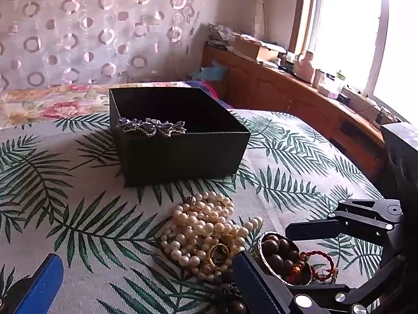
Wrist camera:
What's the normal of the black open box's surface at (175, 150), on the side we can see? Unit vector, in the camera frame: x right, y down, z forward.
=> x=0.44, y=0.60, z=-0.67
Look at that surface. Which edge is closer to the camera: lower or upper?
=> Upper
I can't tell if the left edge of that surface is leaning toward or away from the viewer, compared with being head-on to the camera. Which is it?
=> Toward
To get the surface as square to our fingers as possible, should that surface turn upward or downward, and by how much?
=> Turn it 31 deg up
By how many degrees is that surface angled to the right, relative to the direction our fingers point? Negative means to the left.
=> 17
